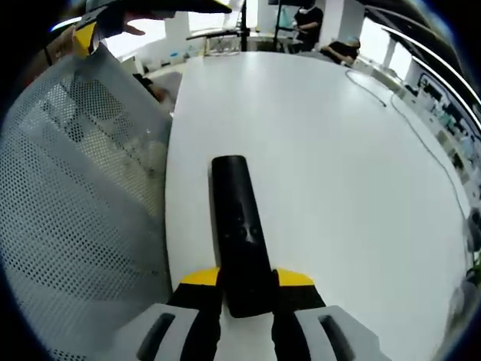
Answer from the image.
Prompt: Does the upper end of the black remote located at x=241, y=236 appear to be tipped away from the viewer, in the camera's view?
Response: Yes.

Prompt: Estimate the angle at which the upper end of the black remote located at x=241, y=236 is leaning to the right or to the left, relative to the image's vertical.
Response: 9° left.

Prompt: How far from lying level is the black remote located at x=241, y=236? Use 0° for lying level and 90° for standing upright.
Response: 0°.

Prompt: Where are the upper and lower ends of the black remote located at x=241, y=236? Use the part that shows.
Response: x=229, y=155 and x=254, y=316

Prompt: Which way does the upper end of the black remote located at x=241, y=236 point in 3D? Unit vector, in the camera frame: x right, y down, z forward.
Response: [-0.14, -0.82, 0.56]

